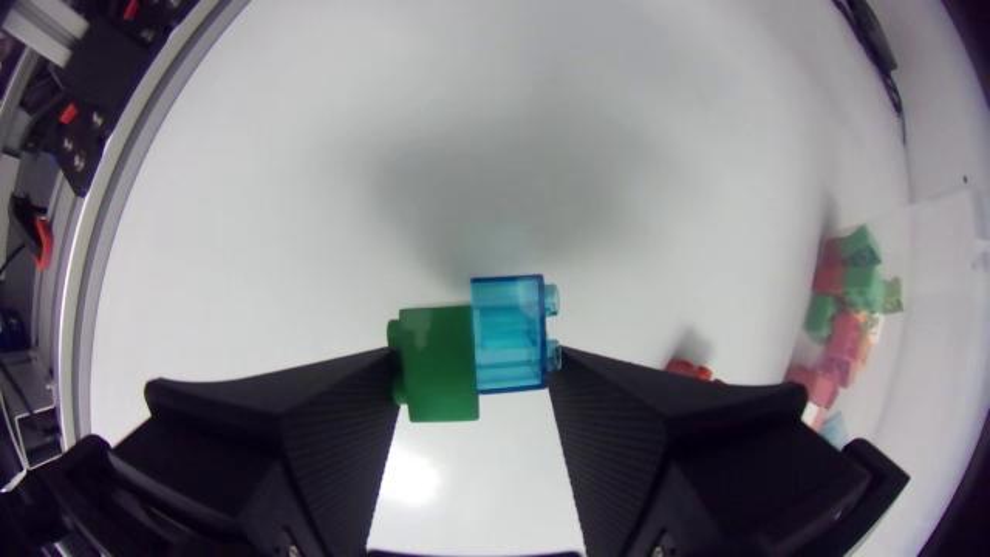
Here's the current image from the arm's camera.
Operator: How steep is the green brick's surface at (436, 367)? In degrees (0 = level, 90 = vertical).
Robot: 4 deg.
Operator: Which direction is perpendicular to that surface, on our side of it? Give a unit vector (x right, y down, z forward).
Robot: (0.07, -0.03, -1.00)
